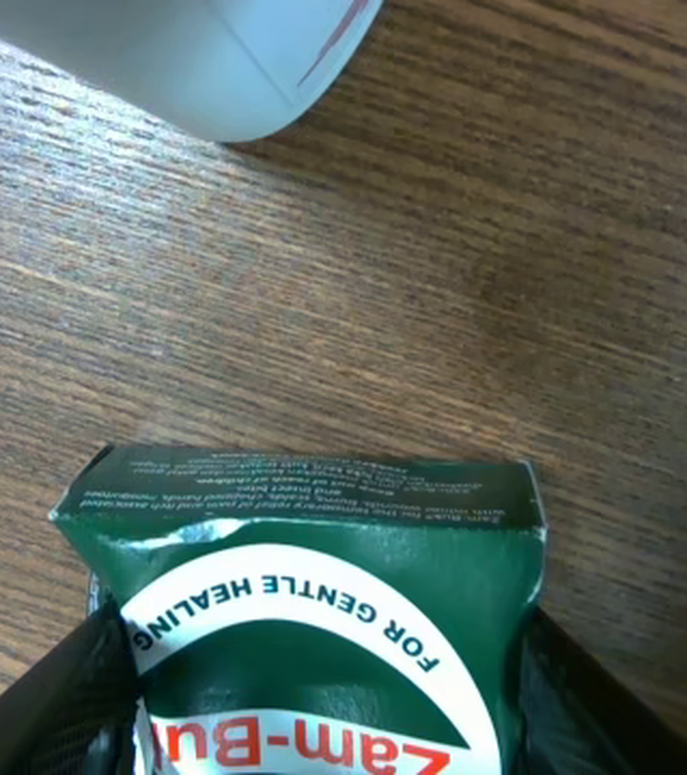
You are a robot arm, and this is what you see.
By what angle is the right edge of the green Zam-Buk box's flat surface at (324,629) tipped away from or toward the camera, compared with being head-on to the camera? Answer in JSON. {"direction": "toward", "degrees": 7}
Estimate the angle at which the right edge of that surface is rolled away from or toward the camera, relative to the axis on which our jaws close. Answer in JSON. {"direction": "toward", "degrees": 6}
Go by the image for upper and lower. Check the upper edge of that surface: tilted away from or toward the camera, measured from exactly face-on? Toward
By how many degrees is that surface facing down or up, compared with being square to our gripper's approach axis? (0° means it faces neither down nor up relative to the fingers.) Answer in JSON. {"direction": "up", "degrees": 18}
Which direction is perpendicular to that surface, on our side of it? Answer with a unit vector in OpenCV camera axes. [-0.08, 0.14, -0.99]
